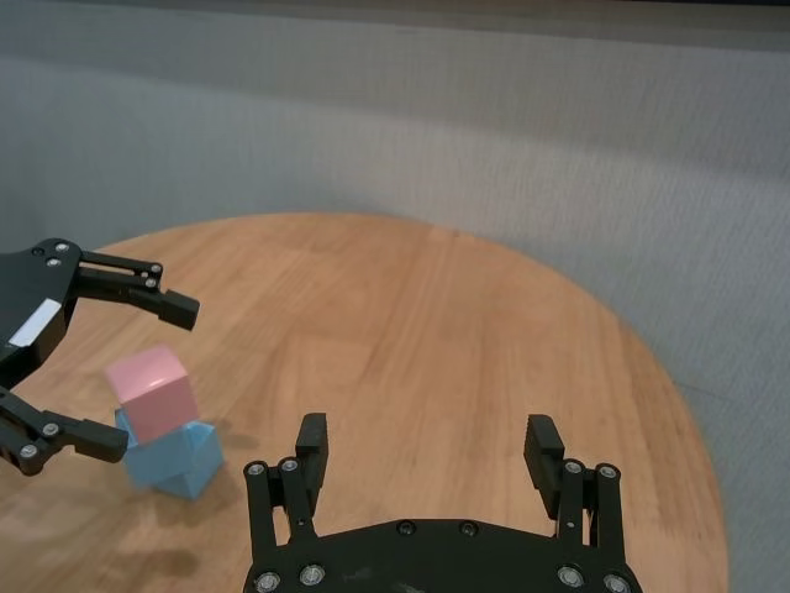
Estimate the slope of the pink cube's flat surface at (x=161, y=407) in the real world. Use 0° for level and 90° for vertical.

89 deg

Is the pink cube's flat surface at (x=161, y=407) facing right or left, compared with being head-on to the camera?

right

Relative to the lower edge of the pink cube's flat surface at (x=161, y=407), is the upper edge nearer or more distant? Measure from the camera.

nearer

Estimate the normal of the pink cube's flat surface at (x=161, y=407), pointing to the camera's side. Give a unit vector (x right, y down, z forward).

[0.62, 0.43, -0.66]

